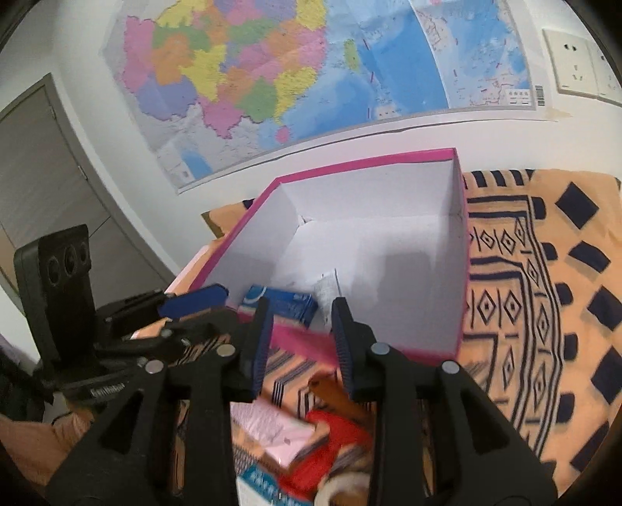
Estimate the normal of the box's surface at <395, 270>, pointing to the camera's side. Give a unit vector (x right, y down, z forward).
[-0.43, -0.65, -0.62]
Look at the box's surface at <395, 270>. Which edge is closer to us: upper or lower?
lower
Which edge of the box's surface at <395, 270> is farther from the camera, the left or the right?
left
